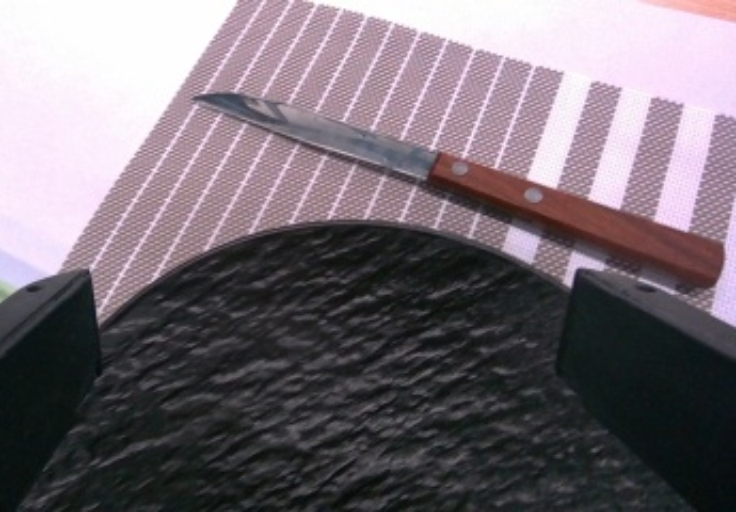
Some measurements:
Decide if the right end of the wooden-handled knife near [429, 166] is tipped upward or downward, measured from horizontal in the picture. Down.
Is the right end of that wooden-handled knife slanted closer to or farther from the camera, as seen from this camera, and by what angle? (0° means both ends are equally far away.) 9° closer.
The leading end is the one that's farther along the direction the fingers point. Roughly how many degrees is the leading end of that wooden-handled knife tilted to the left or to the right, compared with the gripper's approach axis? 63° left.
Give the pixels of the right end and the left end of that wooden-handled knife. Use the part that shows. [725, 265] and [197, 89]
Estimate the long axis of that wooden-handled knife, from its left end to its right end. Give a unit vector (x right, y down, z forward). x=0.91, y=0.38, z=-0.17
